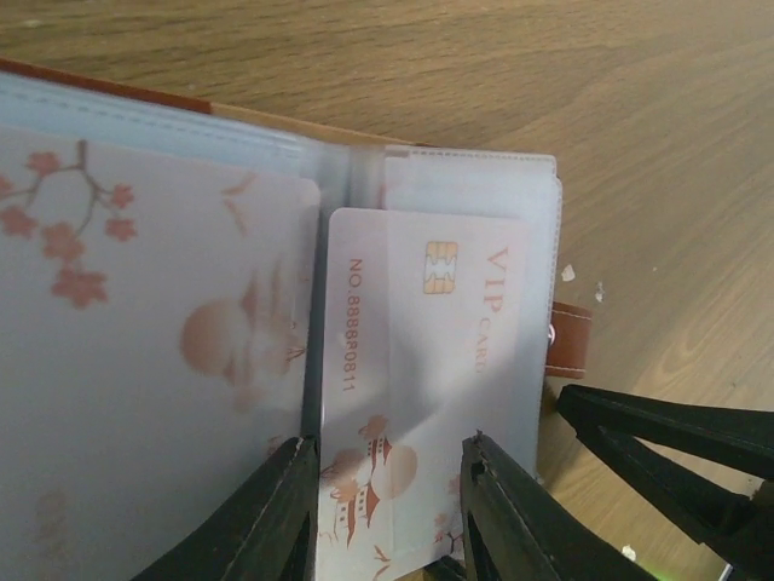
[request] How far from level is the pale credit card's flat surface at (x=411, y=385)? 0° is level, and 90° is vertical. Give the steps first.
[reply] Normal (right, down, forward): x=0.57, y=0.14, z=-0.81
Up: x=0.60, y=0.13, z=-0.79
Result: 3 degrees
